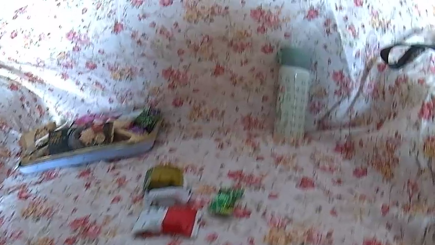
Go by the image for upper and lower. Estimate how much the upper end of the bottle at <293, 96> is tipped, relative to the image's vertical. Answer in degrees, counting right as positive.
5
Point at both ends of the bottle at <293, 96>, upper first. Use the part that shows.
<295, 48> and <287, 144>
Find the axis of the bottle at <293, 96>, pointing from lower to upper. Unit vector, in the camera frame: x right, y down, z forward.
[0.08, -0.99, -0.12]
